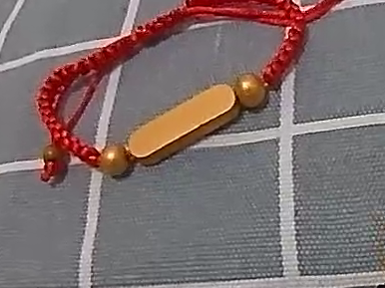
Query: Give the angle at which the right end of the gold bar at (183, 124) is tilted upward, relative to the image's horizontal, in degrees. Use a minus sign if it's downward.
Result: 29
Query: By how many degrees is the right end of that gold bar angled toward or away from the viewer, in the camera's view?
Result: Toward by 5°
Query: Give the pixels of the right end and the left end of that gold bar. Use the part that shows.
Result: (237, 95) and (130, 154)
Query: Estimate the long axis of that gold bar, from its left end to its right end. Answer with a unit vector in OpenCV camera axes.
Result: [0.88, -0.47, -0.09]
